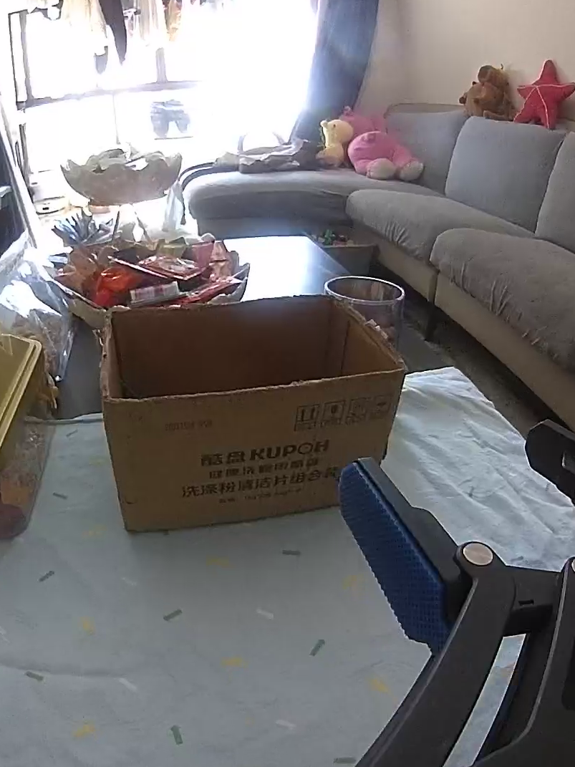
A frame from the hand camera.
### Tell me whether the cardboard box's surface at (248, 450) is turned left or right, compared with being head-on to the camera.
Right

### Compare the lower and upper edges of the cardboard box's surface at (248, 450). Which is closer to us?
Upper

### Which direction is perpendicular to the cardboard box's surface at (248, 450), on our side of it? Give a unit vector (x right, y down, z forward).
(0.29, 0.57, -0.77)

